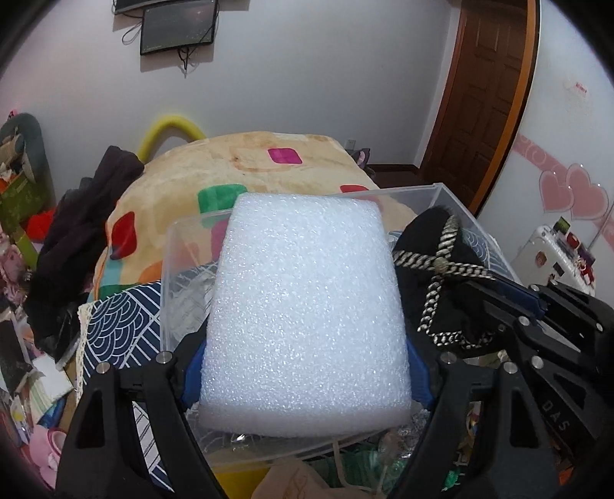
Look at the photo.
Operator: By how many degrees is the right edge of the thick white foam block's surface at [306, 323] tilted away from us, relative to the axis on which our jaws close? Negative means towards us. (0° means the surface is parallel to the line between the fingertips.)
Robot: 5
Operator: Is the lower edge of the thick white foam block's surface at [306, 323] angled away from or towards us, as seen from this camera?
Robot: Towards
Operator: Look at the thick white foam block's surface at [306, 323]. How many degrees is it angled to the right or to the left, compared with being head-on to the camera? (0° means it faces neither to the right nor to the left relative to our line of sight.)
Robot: 5 deg right
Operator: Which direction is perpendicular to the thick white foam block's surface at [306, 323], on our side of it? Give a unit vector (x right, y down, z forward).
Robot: (0.09, -0.56, -0.83)
